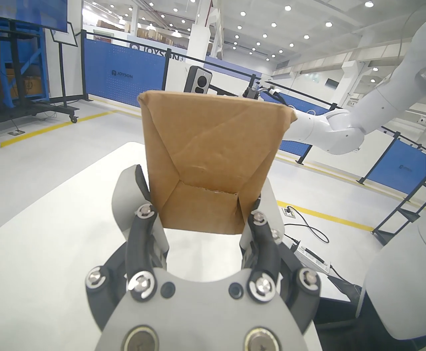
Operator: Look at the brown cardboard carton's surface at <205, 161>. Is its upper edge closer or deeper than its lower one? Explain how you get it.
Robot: Normal (right, down, forward): (0.03, 0.47, -0.88)
Result: Closer
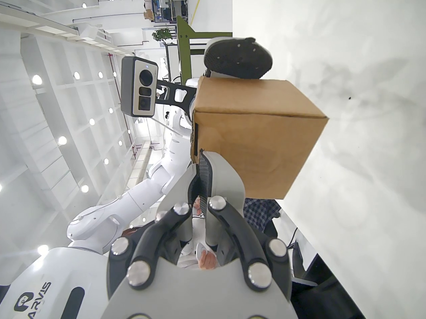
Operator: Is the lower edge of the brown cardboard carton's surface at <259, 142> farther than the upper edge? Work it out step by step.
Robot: Normal (right, down, forward): (-0.04, 0.57, -0.82)
Result: Yes
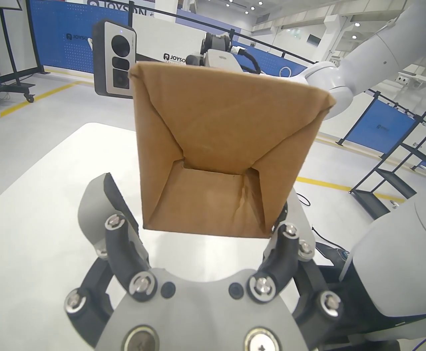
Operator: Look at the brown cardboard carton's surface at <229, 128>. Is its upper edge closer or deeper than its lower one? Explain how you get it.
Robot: Normal (right, down, forward): (-0.02, 0.66, -0.75)
Result: Closer
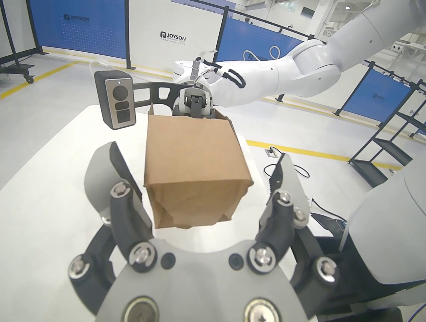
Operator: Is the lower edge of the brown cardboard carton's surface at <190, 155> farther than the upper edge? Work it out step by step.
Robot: Normal (right, down, forward): (0.17, -0.59, -0.79)
Result: No
